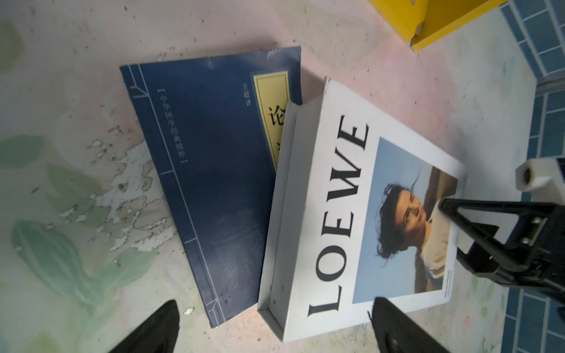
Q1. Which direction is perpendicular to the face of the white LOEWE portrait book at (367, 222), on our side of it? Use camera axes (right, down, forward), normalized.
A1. (0.52, 0.02, -0.85)

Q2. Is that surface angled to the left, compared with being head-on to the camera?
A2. no

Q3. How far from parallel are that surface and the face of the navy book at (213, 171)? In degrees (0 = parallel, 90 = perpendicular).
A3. 5 degrees

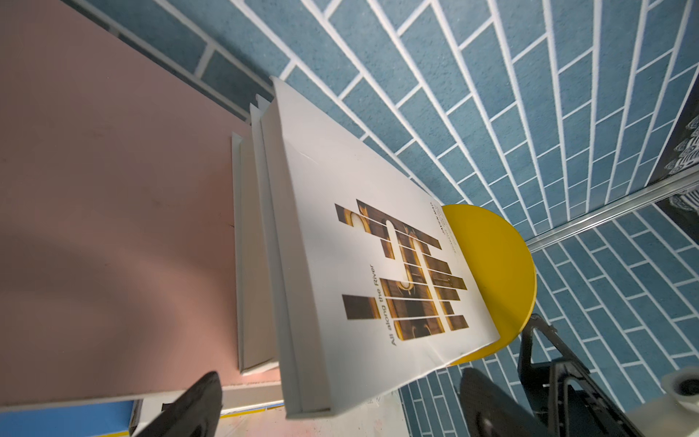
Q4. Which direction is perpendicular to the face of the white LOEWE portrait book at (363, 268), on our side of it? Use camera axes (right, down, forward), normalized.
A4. (0.72, -0.51, -0.48)

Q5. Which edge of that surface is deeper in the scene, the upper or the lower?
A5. upper

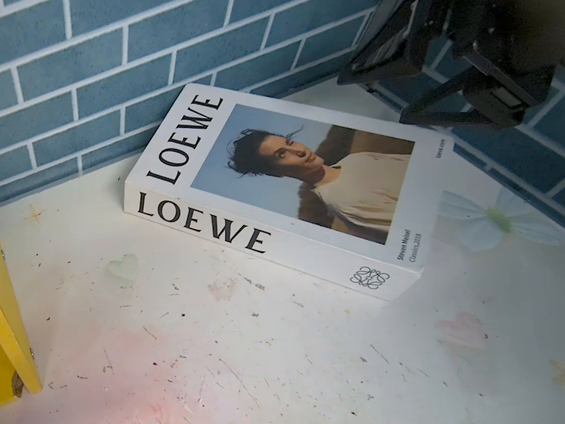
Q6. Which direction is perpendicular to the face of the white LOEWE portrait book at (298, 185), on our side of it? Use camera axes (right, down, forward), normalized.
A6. (0.31, -0.65, -0.69)

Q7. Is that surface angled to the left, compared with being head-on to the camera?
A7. no

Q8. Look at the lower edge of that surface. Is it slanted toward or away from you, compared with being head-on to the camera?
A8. toward

